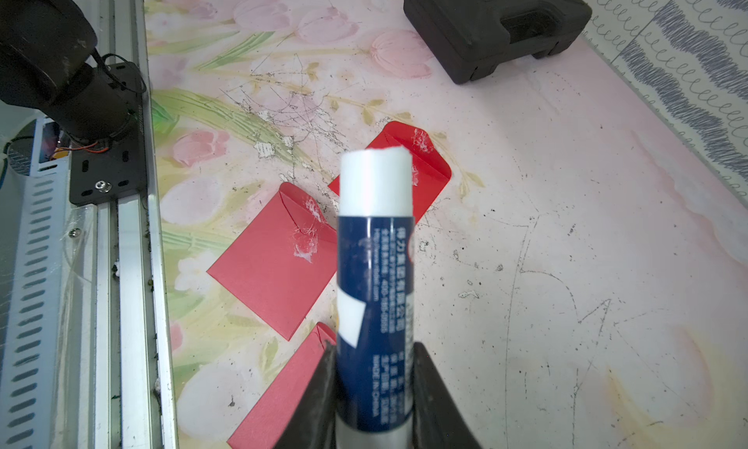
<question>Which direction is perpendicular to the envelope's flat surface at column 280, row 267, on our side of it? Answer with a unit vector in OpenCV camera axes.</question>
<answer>(0.08, -0.35, -0.93)</answer>
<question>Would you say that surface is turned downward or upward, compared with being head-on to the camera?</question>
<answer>up</answer>
